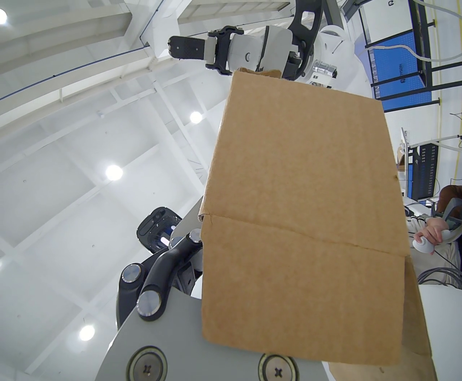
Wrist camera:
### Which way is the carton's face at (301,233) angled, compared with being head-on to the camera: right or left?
right

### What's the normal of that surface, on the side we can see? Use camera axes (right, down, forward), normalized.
x=0.07, y=-0.29, z=-0.95

